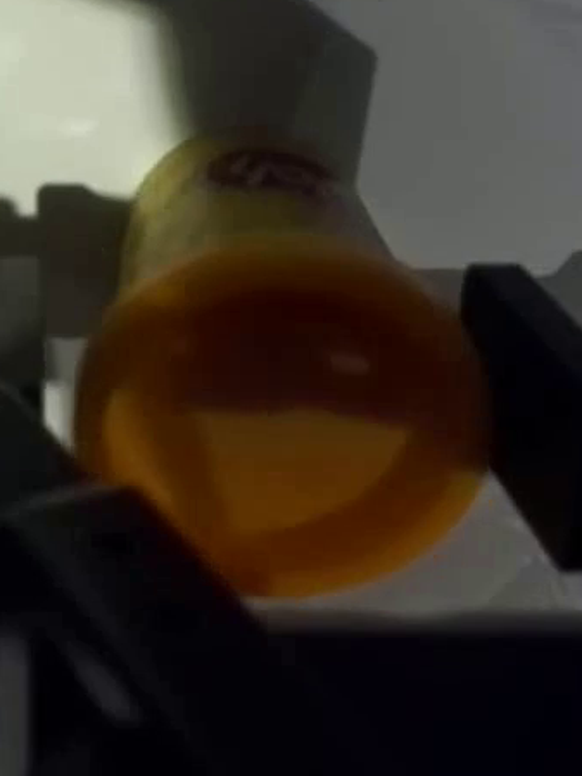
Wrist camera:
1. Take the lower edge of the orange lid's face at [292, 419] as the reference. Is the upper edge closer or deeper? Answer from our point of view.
closer
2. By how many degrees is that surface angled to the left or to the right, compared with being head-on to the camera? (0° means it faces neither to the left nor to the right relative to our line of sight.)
to the right by 4°
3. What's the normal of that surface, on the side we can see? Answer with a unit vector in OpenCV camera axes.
(0.06, 0.43, -0.90)
